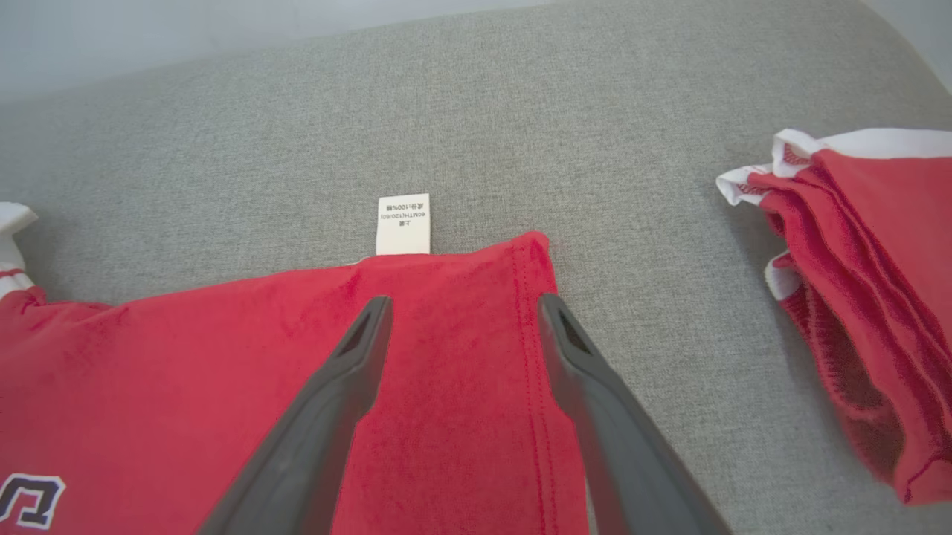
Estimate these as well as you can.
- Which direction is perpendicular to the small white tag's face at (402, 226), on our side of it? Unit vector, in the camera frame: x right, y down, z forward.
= (-0.08, -0.46, -0.88)
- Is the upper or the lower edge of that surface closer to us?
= the lower edge
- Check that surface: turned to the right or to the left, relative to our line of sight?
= to the left
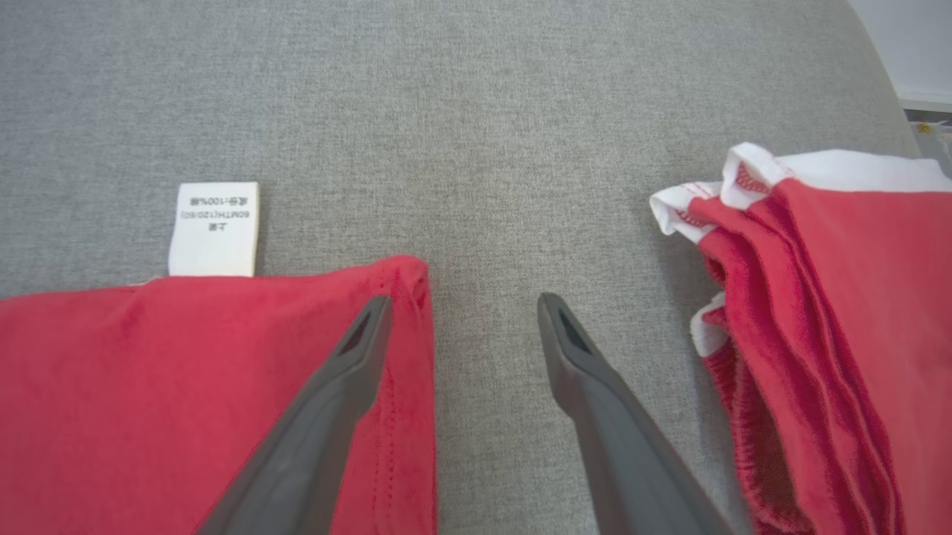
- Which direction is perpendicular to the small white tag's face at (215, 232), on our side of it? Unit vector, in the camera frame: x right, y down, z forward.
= (0.08, -0.34, -0.94)
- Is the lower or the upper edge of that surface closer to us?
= the lower edge
